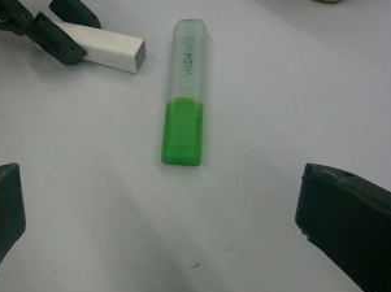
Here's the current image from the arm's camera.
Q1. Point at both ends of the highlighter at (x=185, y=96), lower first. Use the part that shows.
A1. (x=180, y=165) and (x=190, y=20)

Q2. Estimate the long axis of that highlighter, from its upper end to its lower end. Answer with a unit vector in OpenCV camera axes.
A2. x=-0.04, y=0.88, z=-0.48

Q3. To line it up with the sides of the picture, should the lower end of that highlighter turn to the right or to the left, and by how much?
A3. turn it right by 4°

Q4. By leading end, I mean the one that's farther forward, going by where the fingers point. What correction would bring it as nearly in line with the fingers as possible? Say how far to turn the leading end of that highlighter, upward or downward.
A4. turn it down by 46°

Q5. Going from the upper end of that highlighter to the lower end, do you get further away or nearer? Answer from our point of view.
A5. nearer

